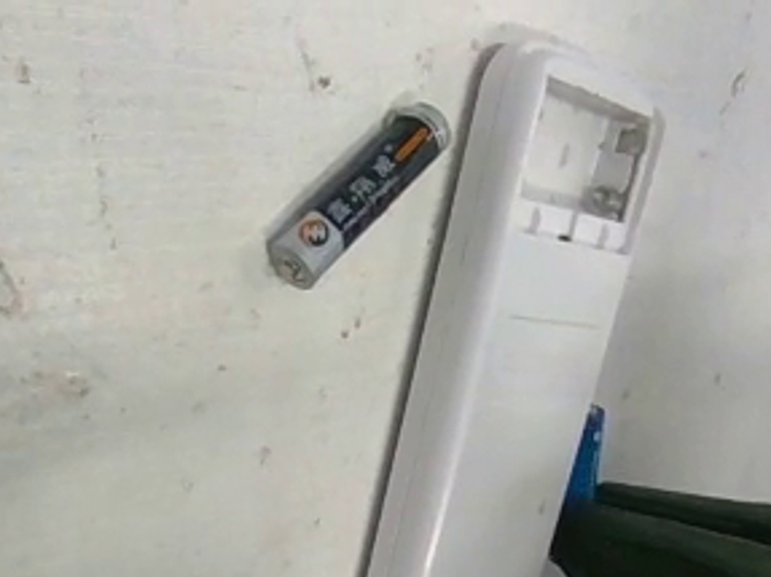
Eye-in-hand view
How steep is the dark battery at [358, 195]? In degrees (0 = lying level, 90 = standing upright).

1 degree

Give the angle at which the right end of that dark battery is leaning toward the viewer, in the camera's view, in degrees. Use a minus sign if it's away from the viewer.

-33

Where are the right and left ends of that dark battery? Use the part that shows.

[441, 113] and [279, 273]

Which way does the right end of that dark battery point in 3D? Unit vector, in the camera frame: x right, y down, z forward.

(0.61, -0.61, 0.51)

